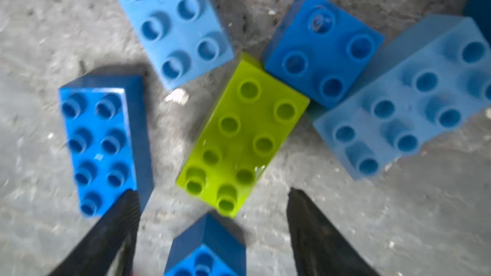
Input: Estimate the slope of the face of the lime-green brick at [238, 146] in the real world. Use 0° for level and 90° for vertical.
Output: 0 deg
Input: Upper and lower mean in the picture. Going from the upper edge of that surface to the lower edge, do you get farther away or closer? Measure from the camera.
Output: farther away
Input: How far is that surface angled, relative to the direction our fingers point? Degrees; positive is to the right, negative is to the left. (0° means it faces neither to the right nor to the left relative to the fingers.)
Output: -6
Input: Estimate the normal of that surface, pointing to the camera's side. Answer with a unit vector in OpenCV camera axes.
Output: [0.00, 0.51, -0.86]
